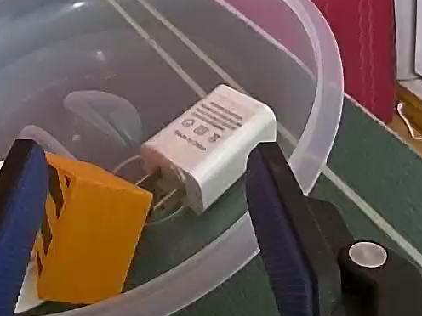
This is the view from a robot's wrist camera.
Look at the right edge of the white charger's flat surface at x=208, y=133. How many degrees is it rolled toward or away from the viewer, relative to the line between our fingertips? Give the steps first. Normal (right, down, forward): (-0.09, -0.67, -0.74)
Line between the fingertips: (0.99, -0.02, 0.13)
Result: 10 degrees toward the viewer.
